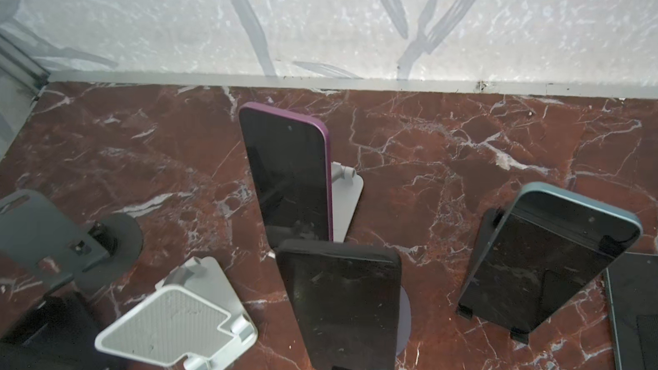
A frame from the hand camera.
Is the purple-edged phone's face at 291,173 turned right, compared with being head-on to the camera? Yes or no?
no
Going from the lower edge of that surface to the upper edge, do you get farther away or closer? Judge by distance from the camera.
closer
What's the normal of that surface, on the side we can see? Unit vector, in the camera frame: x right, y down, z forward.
x=-0.42, y=0.51, z=-0.75
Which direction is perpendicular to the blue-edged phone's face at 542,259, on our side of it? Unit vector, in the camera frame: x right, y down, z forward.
x=-0.50, y=0.58, z=-0.65
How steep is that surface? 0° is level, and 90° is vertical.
68 degrees
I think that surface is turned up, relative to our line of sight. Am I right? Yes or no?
no
